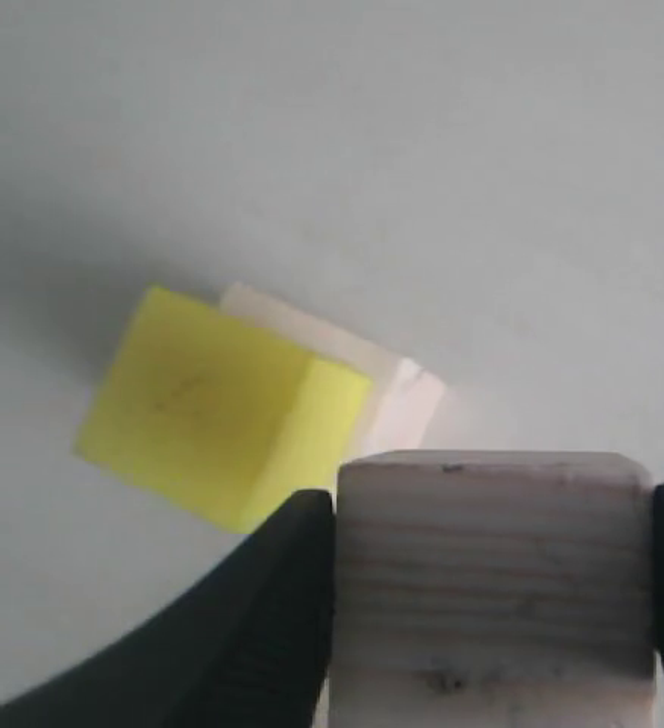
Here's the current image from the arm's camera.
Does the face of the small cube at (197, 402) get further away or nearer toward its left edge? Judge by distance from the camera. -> further away
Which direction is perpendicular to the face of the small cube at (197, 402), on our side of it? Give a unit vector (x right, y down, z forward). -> x=-0.34, y=-0.17, z=-0.92
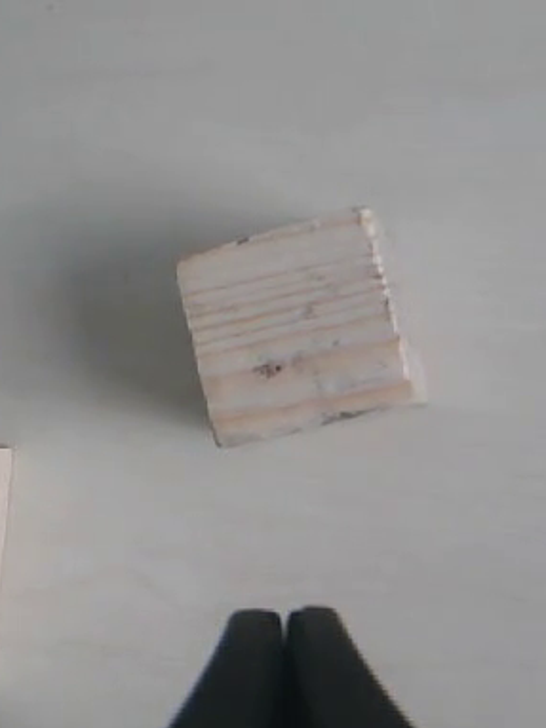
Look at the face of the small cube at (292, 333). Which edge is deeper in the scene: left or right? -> left
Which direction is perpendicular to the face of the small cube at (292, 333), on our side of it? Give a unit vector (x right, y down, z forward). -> x=-0.24, y=-0.02, z=-0.97
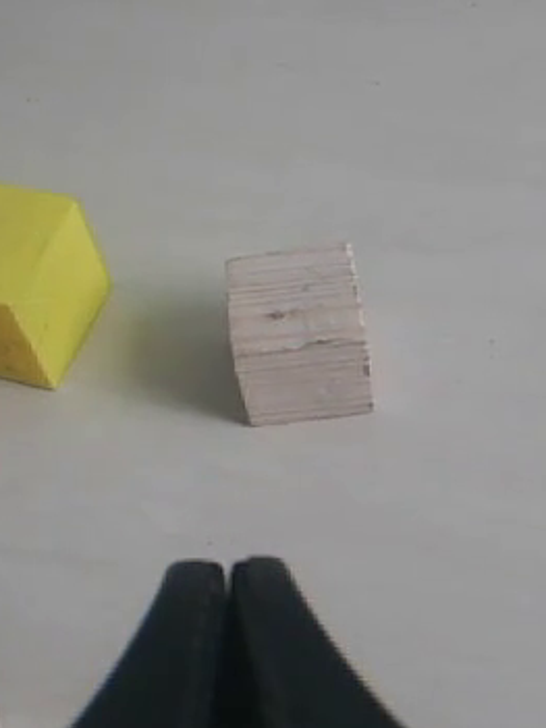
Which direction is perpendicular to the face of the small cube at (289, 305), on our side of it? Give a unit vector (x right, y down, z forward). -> x=-0.13, y=-0.56, z=-0.81
